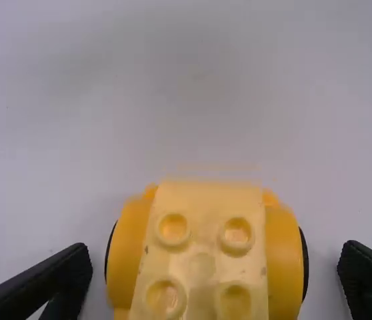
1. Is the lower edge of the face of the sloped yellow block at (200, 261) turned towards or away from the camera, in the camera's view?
Towards the camera.
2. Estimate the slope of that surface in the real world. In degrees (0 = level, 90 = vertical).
2°.
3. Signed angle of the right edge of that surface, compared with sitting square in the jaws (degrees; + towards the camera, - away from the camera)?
-1
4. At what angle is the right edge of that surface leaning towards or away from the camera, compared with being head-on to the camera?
2° towards the camera.
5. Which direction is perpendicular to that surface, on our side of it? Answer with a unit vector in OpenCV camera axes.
[-0.08, -0.57, -0.82]
